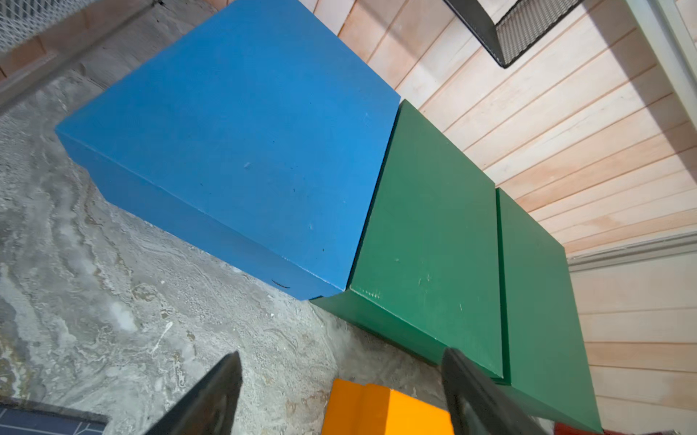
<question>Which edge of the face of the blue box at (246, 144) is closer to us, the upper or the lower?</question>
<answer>the lower edge</answer>
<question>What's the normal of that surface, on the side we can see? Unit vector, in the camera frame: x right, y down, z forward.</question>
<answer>x=0.52, y=-0.35, z=-0.78</answer>
